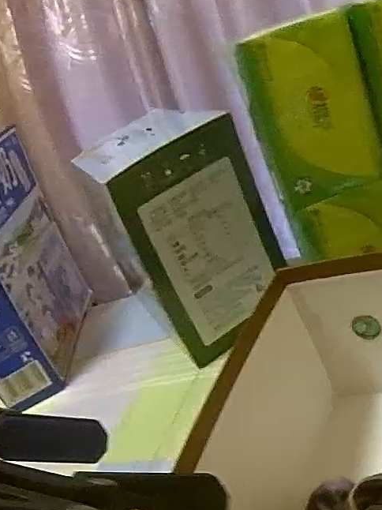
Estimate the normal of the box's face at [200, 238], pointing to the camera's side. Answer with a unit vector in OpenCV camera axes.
x=0.31, y=0.23, z=-0.92
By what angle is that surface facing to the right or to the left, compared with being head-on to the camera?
19° to the right
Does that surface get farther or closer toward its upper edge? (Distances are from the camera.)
closer
